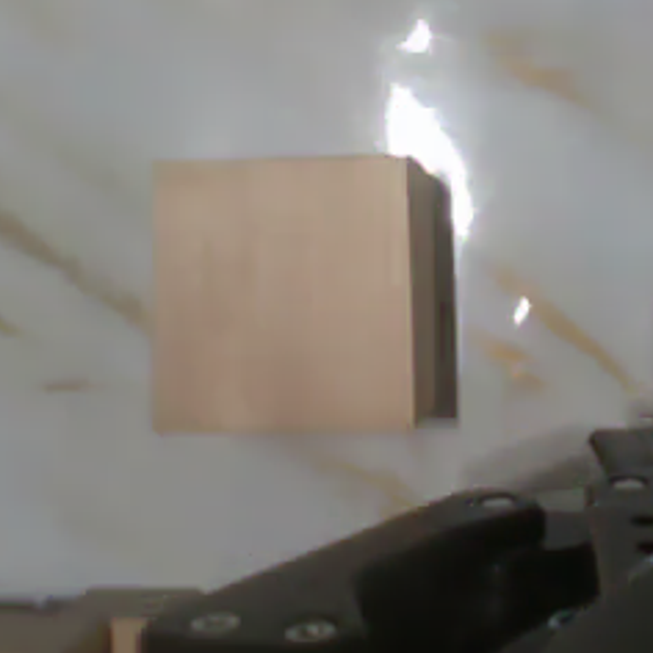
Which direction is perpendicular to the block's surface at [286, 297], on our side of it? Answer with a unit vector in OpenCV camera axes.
(-0.21, -0.03, -0.98)

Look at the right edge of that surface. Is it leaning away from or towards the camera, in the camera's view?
towards the camera

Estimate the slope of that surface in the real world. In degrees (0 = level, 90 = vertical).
3°

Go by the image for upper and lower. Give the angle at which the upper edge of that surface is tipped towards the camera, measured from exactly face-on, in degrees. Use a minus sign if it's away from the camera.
-3

